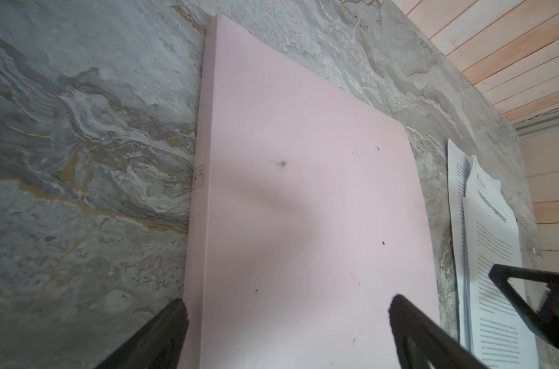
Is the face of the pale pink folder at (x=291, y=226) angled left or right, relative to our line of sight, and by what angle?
right by 34°
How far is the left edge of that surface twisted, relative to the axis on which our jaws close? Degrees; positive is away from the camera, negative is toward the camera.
-32
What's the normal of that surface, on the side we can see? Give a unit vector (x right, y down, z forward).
(0.50, -0.23, -0.83)
